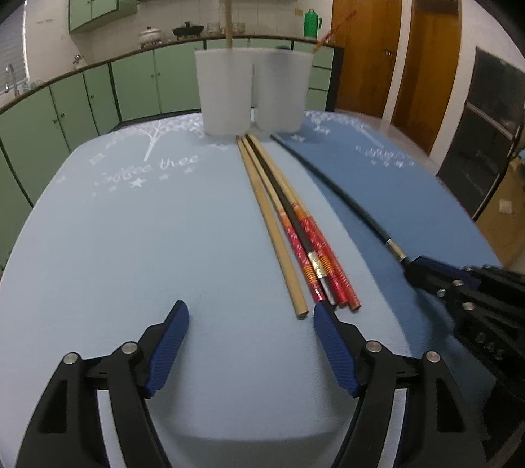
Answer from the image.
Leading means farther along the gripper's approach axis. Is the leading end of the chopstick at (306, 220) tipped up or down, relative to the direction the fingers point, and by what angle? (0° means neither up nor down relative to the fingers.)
37° up.

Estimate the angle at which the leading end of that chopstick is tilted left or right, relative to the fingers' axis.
18° left.

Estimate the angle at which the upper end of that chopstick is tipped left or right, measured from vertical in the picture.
30° left.

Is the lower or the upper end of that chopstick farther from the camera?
The upper end.

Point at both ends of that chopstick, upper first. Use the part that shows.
(250, 133) and (354, 311)

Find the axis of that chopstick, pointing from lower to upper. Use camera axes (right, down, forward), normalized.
[-0.29, -0.73, 0.61]

